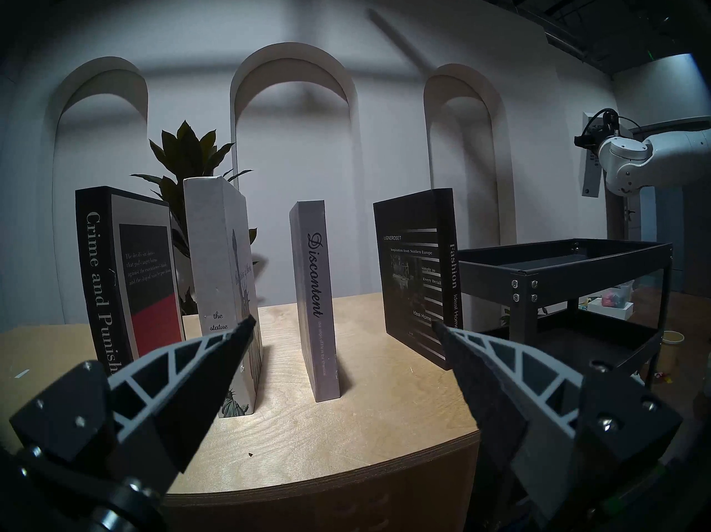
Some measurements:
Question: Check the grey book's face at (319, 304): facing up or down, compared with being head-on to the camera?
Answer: Down.

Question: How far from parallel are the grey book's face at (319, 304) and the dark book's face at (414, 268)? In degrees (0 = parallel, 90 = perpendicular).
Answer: 81 deg.

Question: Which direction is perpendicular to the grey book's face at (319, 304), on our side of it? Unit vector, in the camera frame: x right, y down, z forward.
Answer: [0.24, 0.12, -0.96]

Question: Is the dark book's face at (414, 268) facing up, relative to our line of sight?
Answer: No.

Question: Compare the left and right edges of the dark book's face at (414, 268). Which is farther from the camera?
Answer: The left edge.

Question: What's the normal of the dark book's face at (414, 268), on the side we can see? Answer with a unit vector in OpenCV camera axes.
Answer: [-0.91, 0.16, -0.38]

